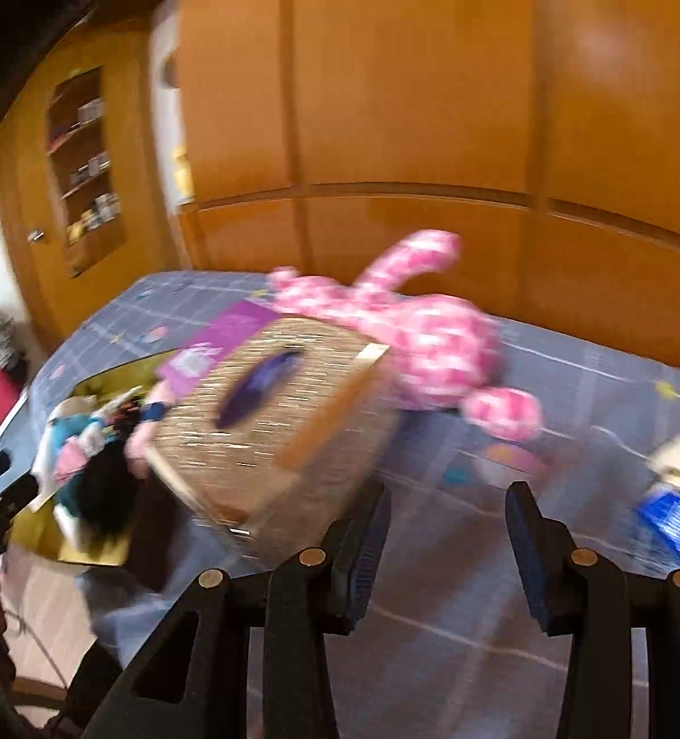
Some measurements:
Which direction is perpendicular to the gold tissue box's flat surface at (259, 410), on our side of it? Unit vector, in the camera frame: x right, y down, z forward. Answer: (-0.14, -0.73, -0.67)
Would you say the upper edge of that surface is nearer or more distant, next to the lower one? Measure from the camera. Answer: more distant
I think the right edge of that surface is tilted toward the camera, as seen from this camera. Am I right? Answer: yep
